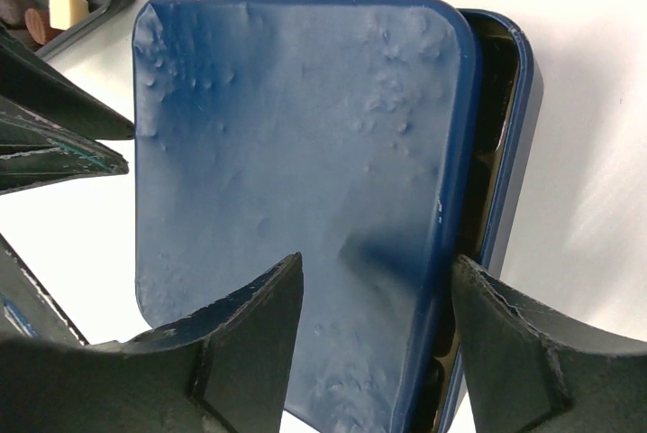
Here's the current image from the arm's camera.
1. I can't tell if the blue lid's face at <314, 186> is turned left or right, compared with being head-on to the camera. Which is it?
left
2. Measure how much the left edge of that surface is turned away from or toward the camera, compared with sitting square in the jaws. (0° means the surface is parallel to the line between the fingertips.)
away from the camera by 28°
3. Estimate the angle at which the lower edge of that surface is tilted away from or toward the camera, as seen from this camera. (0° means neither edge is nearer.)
away from the camera by 4°
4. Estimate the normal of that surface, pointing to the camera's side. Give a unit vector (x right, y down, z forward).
(-0.59, 0.12, -0.80)
